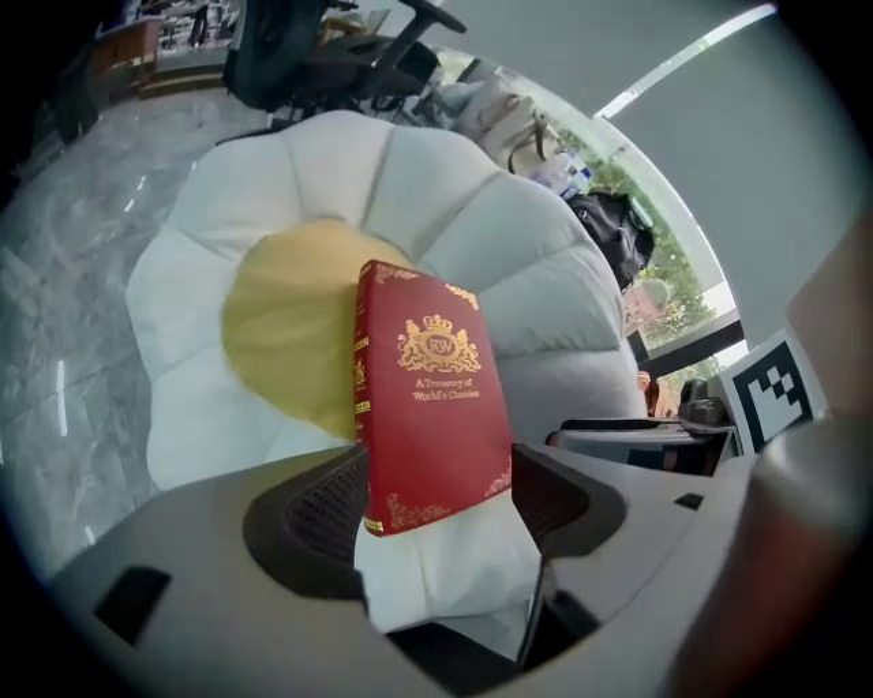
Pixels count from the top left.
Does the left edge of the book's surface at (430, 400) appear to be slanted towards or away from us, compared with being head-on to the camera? Towards
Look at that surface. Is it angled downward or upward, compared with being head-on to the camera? Up
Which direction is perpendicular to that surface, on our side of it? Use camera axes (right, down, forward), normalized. (0.51, -0.37, -0.77)
